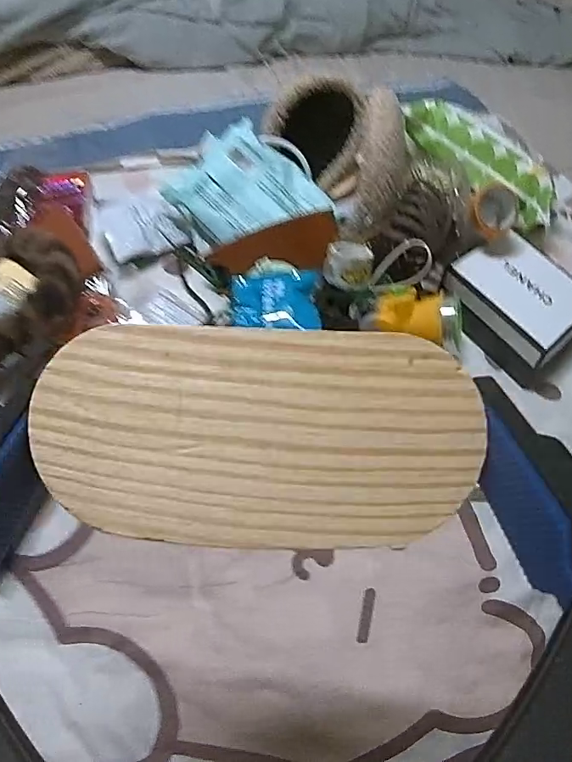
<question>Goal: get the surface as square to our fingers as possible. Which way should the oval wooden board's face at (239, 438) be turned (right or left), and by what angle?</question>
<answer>Turn it 2° right</answer>
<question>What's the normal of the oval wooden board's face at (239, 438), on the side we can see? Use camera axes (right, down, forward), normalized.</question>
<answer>x=0.05, y=0.06, z=-1.00</answer>
